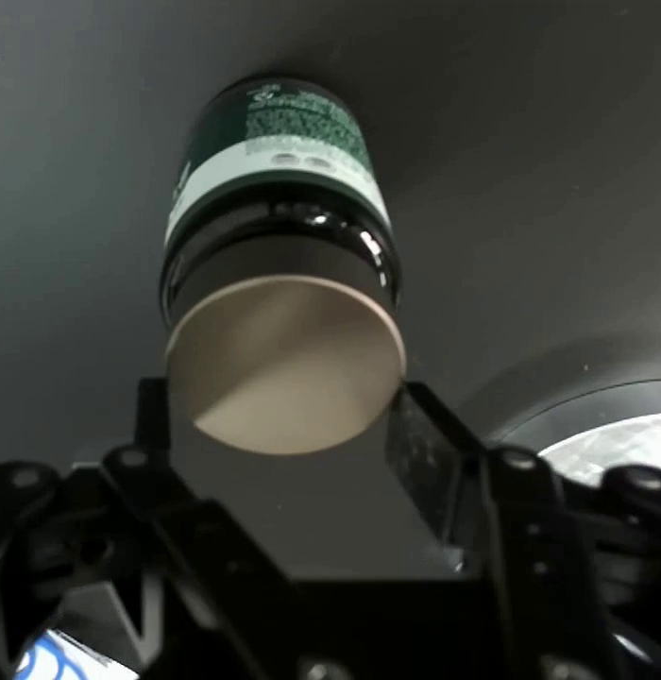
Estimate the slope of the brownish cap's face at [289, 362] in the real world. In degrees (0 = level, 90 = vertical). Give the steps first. Normal (right, down, forward): x=0.10, y=0.58, z=-0.81
Up: x=0.07, y=0.65, z=-0.76
Result: 6 deg
